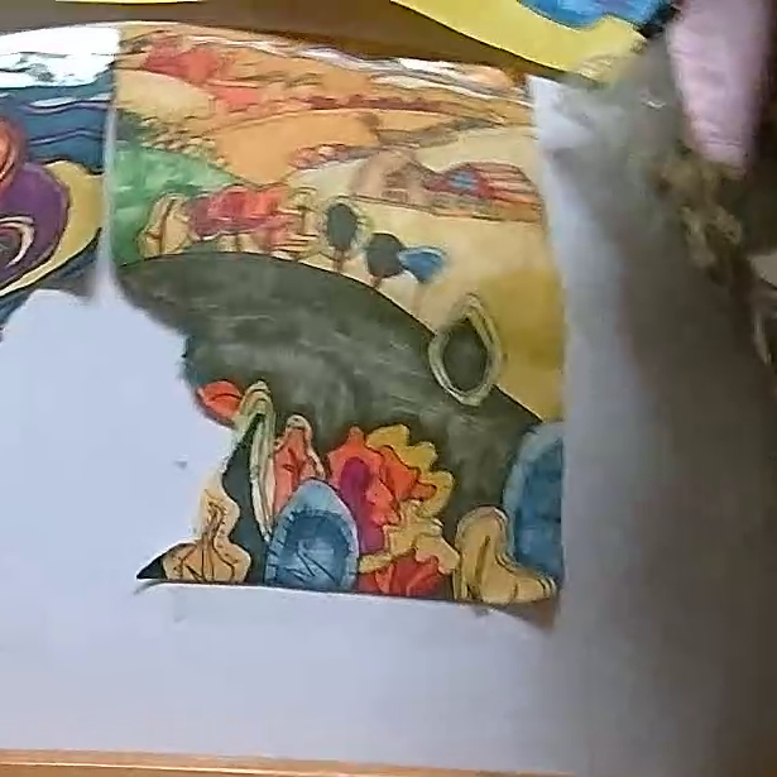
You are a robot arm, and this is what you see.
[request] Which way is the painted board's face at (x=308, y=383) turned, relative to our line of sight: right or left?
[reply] right
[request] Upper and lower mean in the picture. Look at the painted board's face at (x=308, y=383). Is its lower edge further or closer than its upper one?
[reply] closer
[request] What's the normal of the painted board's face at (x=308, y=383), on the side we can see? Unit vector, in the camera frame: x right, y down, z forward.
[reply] x=0.24, y=-0.25, z=-0.94
